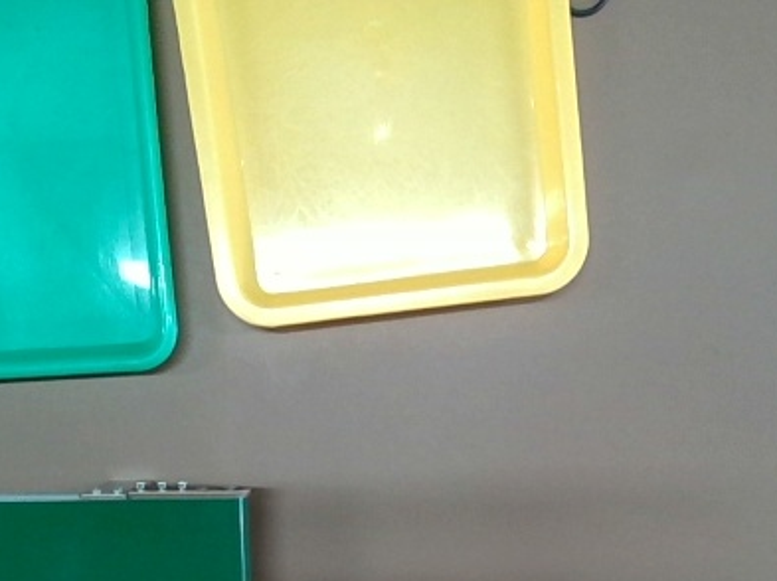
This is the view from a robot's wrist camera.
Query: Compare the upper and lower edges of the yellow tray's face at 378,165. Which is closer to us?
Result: The lower edge
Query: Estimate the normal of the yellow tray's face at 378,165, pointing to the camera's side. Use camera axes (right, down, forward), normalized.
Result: [-0.01, -0.07, -1.00]
